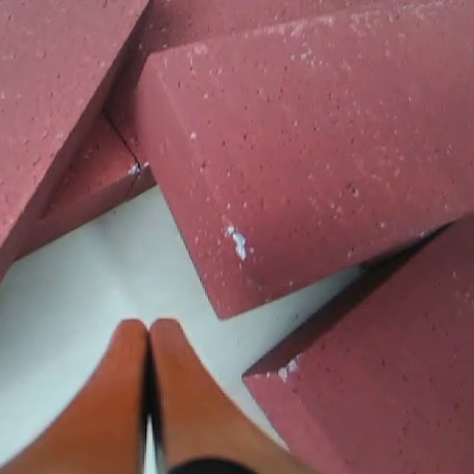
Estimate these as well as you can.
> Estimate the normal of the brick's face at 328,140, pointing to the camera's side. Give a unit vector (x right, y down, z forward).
x=0.42, y=-0.29, z=-0.86
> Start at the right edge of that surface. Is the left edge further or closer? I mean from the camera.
closer
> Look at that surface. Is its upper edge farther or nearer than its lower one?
farther
